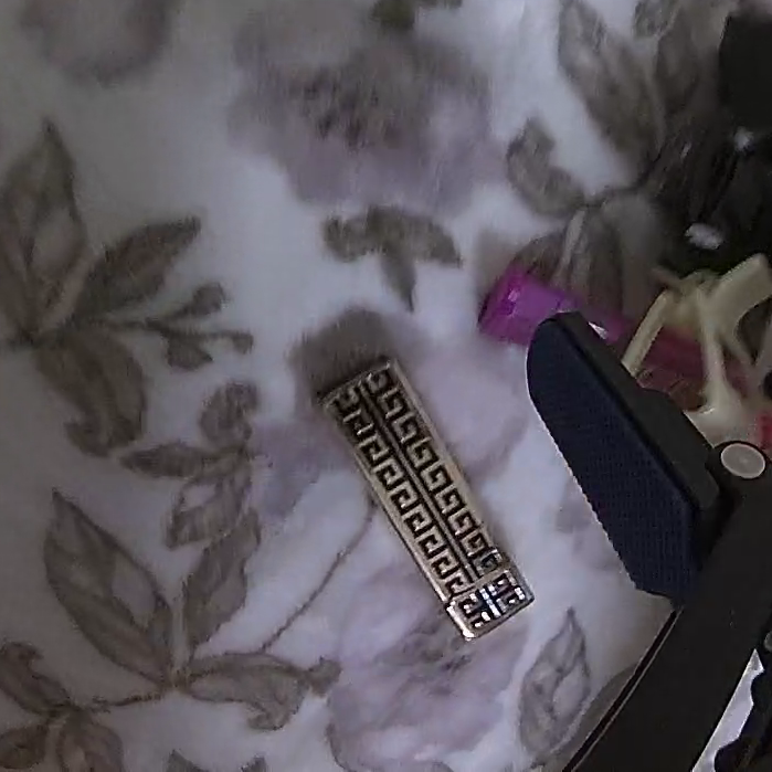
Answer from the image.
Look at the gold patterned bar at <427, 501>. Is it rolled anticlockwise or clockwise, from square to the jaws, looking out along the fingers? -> Anticlockwise
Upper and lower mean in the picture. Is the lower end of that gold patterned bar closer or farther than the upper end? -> Farther
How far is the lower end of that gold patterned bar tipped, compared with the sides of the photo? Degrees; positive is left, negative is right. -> -29
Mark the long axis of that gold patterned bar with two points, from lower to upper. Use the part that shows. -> <498, 626> and <355, 374>
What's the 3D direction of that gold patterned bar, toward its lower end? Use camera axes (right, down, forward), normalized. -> (0.47, 0.85, 0.25)
